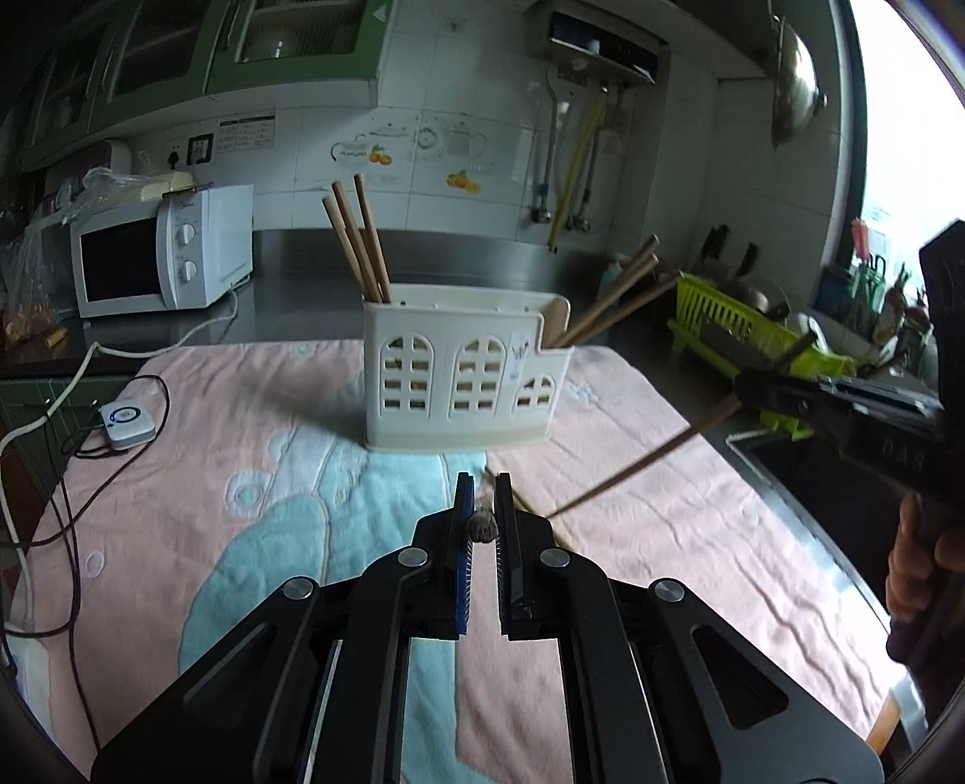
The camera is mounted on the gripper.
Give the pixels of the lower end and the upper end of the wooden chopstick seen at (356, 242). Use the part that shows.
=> (378, 303) and (335, 181)
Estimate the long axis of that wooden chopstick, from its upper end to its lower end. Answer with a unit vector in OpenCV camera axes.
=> [0.20, 0.74, 0.64]
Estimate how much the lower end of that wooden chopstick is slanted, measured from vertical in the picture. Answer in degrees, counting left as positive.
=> -19
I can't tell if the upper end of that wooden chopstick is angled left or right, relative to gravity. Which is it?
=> left
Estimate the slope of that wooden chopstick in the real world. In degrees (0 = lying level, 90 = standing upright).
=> 68°
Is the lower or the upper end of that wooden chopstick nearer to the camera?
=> upper
